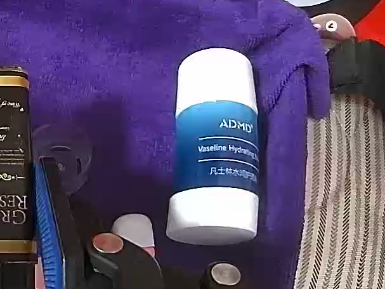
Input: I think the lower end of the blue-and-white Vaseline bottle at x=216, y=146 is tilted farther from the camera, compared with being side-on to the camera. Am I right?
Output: No.
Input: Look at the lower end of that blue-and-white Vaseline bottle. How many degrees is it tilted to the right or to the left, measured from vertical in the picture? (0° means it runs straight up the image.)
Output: 1° left.
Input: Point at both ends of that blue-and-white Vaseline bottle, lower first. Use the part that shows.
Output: x=209, y=245 and x=214, y=47
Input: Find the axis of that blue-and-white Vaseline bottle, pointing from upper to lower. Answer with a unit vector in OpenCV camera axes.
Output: [-0.03, 0.91, -0.41]
